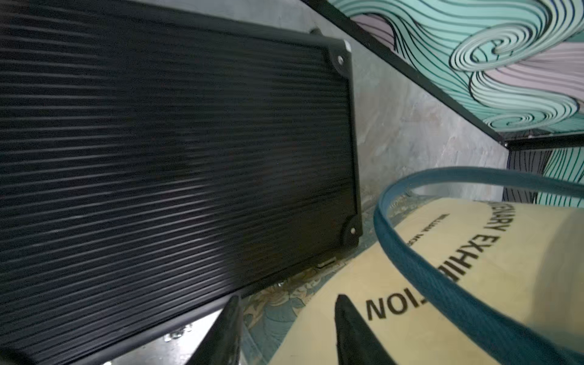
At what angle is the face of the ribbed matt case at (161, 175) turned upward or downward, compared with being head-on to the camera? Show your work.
Normal (right, down, forward): (0.50, 0.05, -0.86)
Result: down by 2 degrees
